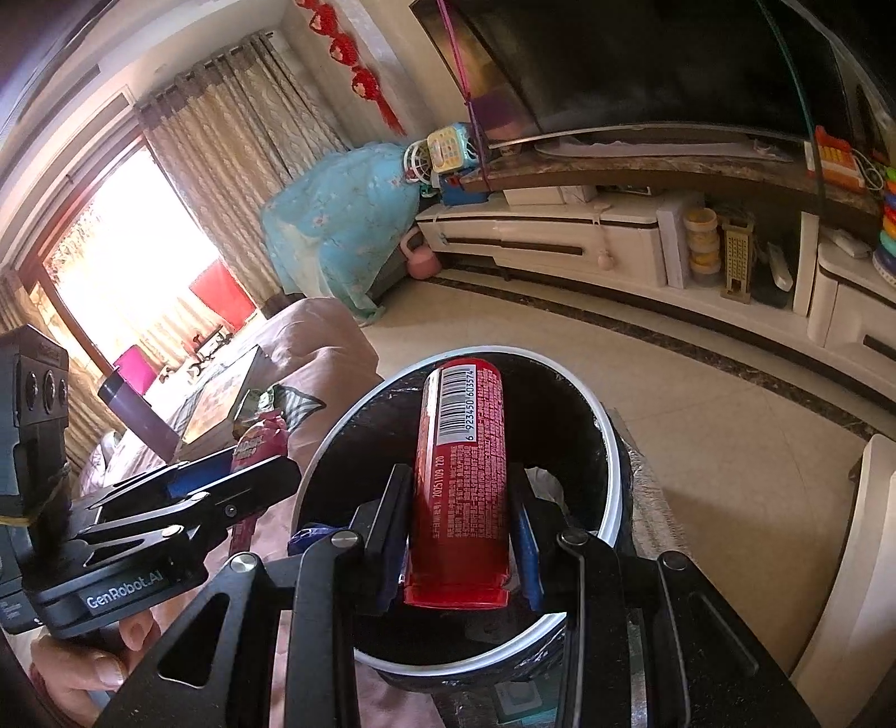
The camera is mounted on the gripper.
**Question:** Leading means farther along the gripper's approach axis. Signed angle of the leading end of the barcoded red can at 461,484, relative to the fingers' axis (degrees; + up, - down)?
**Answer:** 37

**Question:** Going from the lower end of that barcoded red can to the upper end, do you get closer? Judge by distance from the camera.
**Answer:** no

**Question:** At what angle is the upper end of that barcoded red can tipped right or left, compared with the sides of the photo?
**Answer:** 2 degrees right

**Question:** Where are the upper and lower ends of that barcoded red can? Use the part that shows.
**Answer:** 465,358 and 456,609

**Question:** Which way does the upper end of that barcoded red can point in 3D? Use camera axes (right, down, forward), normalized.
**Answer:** x=0.05, y=-0.75, z=0.66

